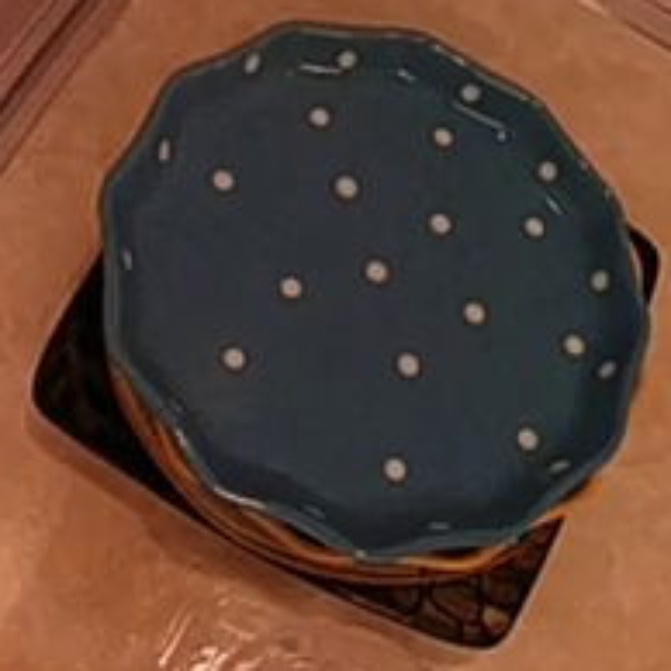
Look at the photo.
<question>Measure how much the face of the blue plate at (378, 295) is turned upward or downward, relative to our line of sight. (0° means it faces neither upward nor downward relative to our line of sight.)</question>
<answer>24° upward</answer>
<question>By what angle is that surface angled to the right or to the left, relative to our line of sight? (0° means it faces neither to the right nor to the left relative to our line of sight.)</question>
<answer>19° to the right</answer>
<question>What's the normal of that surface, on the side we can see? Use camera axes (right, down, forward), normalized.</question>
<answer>(0.28, -0.35, -0.89)</answer>
